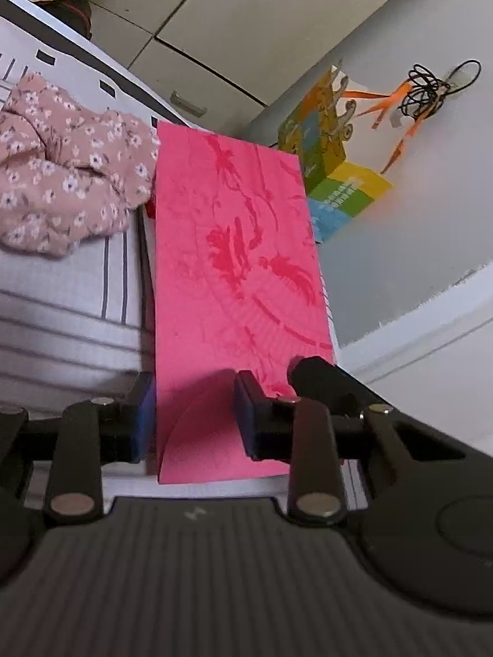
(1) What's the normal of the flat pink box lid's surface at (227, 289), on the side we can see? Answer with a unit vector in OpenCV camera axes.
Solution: x=0.44, y=-0.25, z=-0.86
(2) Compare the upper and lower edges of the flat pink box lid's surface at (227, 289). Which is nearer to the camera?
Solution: Lower
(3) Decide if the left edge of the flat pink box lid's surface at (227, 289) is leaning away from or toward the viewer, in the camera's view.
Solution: Toward
